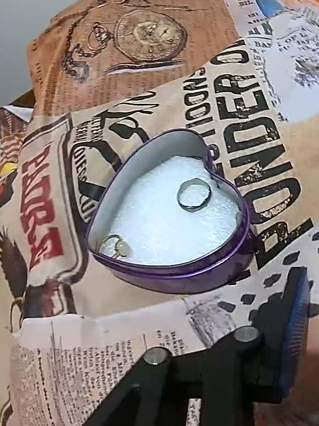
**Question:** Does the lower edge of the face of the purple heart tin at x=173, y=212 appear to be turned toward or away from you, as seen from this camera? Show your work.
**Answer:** Normal (right, down, forward): [-0.44, -0.52, -0.73]
Result: toward me

